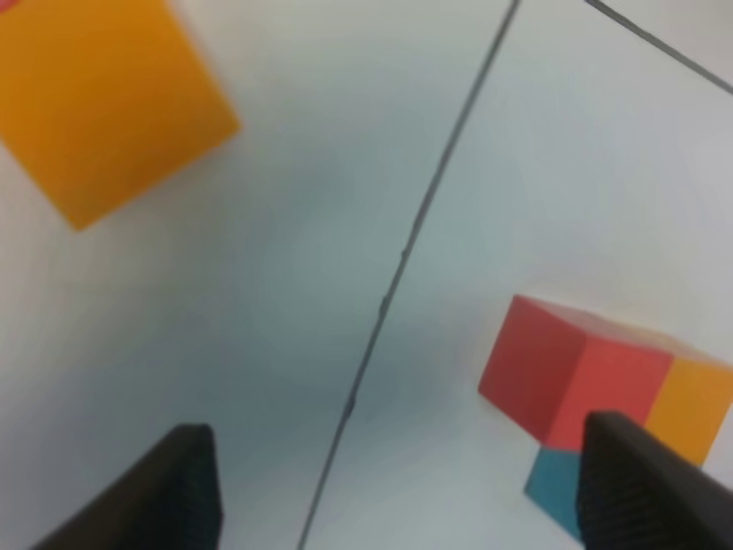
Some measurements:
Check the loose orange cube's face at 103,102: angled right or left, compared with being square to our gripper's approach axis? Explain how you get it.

Normal (right, down, forward): x=0.43, y=0.32, z=-0.84
Fingers: x=-0.01, y=-0.38, z=0.93
Result: Right

